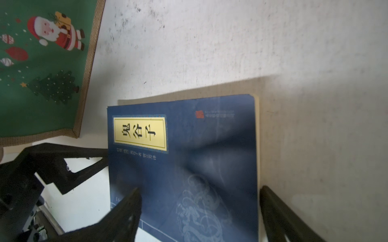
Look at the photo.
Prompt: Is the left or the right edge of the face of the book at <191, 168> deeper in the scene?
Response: The left edge.

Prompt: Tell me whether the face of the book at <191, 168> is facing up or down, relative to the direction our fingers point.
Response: Up.

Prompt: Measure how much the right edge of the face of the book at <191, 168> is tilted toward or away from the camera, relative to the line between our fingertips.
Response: 28° toward the camera.

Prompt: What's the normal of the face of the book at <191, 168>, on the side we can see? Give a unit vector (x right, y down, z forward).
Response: [-0.50, 0.06, -0.87]

